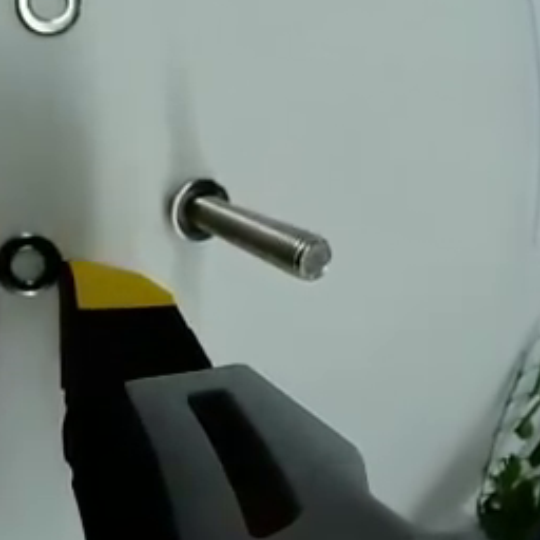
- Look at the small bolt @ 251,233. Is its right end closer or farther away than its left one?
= Closer.
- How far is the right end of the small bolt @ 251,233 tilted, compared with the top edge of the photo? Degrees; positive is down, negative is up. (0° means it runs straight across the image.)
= 20
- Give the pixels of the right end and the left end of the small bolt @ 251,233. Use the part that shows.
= 330,261 and 171,203
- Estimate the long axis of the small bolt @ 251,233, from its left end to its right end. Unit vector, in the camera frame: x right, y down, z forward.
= (0.59, 0.28, -0.76)
